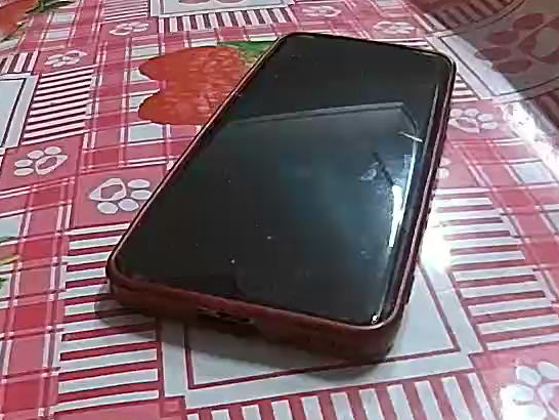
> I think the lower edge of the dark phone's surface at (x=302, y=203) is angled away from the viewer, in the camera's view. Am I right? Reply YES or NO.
NO
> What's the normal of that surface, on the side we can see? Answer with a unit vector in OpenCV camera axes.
(-0.01, -0.78, -0.63)
